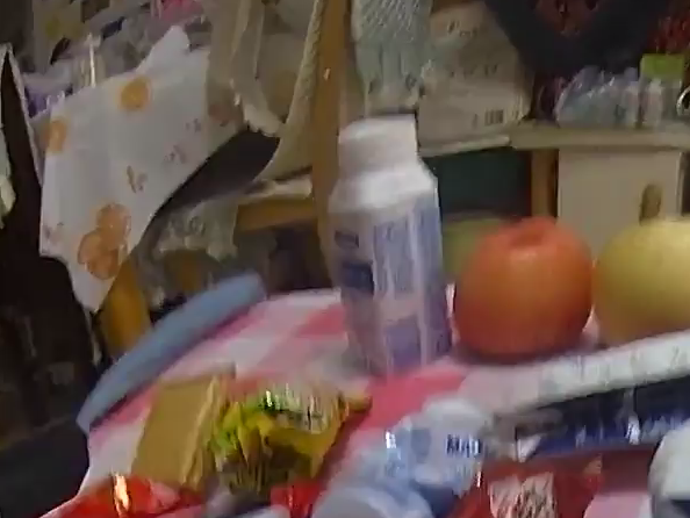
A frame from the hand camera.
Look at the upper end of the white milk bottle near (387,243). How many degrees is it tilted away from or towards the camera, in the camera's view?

11 degrees towards the camera

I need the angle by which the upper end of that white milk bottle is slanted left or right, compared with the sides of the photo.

7 degrees left

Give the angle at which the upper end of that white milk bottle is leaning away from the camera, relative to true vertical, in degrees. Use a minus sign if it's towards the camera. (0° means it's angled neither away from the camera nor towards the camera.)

3

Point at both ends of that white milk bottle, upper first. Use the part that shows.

(375,117) and (406,370)

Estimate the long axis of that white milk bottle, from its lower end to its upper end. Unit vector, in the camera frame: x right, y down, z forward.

(-0.20, -0.96, -0.18)

